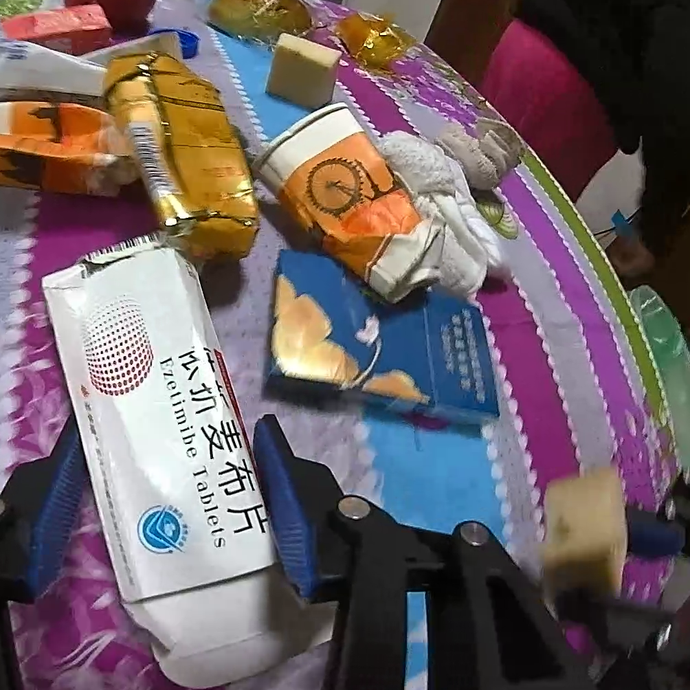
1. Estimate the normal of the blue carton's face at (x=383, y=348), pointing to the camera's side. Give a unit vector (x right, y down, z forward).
[0.43, -0.47, -0.77]
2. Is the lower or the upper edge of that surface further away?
The upper edge.
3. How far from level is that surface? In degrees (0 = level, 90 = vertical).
0 degrees.
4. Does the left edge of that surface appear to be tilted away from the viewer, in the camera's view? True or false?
False.
